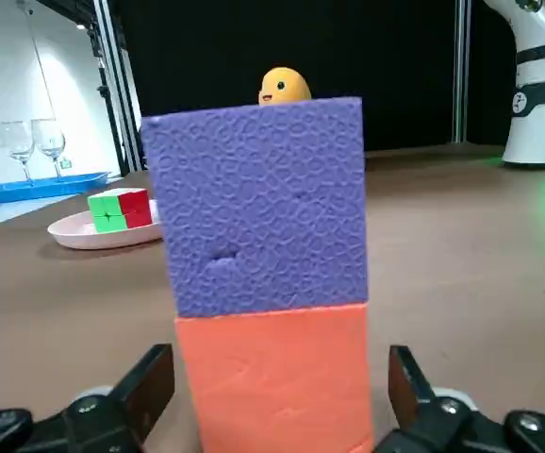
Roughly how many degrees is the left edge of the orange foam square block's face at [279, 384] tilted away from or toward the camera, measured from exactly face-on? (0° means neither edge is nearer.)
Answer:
away by 3°
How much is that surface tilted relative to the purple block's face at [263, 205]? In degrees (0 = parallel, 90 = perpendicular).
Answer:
2°
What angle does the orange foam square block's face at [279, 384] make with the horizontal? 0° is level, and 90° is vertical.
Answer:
87°
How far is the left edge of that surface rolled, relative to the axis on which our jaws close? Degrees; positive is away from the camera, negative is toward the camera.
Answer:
-2
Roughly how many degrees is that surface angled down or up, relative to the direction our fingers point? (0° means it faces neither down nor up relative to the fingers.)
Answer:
down by 6°
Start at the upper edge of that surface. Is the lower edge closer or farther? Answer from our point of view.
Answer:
farther
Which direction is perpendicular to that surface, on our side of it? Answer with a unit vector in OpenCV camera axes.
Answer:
[-0.07, 0.21, -0.97]
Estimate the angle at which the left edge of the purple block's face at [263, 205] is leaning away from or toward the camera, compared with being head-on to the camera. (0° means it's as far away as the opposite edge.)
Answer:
away by 5°
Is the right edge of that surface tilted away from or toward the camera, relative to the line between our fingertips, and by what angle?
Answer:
away by 2°
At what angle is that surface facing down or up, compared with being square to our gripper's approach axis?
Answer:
down by 8°
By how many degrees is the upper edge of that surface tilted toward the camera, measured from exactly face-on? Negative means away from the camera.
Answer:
11
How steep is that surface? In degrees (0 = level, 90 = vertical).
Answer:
88°
